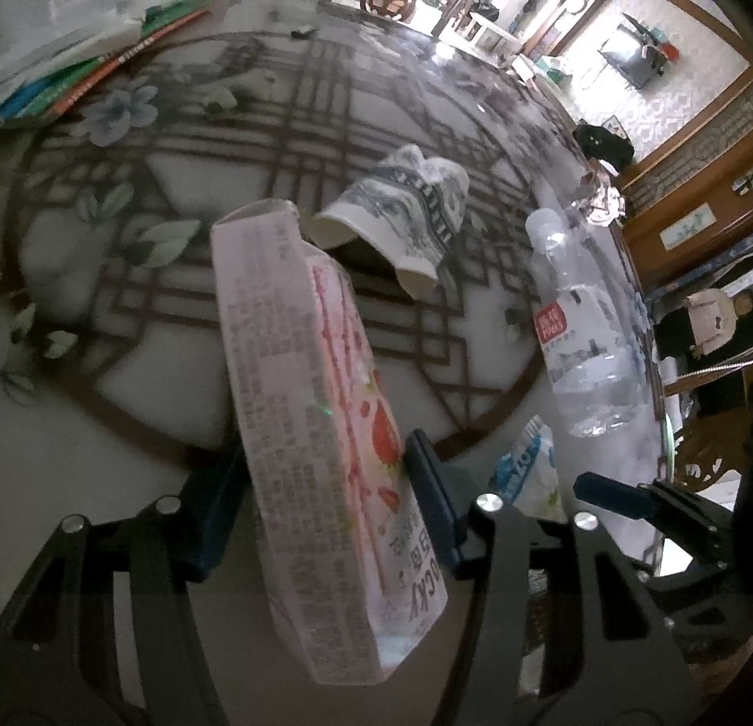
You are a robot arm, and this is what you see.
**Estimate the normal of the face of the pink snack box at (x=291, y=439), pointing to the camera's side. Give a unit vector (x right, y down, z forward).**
x=0.09, y=-0.05, z=-0.99

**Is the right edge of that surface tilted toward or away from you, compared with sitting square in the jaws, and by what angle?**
3 degrees toward

